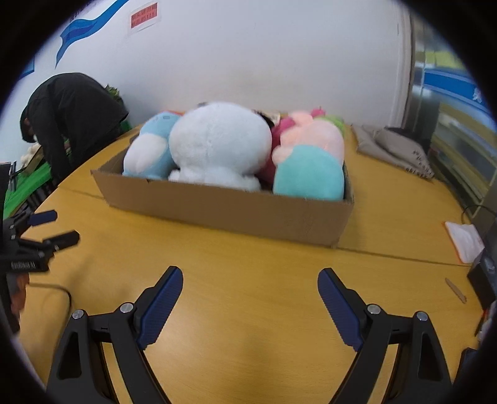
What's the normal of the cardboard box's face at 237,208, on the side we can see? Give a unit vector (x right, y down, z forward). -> (-0.24, 0.69, -0.68)
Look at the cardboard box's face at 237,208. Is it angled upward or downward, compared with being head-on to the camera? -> Down
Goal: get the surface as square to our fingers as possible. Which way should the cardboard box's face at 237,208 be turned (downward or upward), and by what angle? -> Turn it 34° up
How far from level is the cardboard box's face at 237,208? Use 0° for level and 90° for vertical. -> 85°
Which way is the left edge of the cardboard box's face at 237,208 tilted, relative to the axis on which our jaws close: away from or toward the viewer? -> Away
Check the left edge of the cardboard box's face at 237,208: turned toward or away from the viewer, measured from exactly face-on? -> Away
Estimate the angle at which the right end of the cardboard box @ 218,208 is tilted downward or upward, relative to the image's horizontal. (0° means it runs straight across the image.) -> 9° down
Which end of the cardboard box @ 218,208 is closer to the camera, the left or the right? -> Right
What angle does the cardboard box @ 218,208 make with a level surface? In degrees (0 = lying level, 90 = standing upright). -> 0°
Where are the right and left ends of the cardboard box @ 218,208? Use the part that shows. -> 349,230 and 88,187
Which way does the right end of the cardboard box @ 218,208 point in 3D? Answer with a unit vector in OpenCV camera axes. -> (0.97, 0.15, -0.19)
